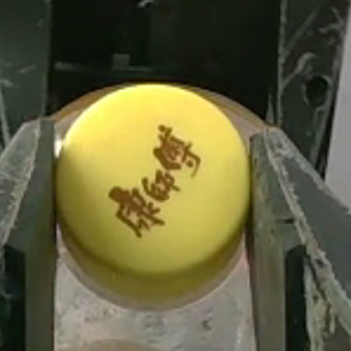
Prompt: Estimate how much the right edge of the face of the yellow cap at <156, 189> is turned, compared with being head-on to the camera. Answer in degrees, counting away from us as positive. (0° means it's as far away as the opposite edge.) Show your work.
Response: Normal (right, down, forward): [0.05, -0.15, -0.99]
Result: 2

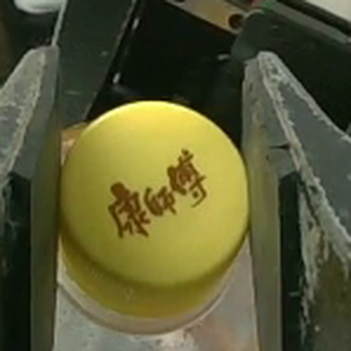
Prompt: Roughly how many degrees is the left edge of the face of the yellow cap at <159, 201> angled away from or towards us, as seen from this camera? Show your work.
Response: Normal (right, down, forward): [0.14, -0.19, -0.97]
Result: towards by 7 degrees

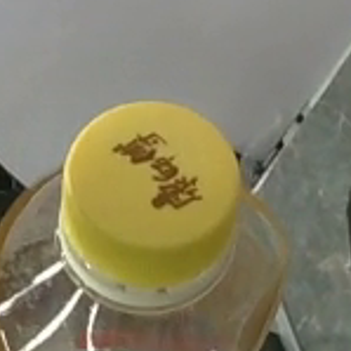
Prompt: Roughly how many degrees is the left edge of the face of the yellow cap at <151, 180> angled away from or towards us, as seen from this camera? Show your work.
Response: Normal (right, down, forward): [0.04, -0.42, -0.91]
Result: towards by 1 degree

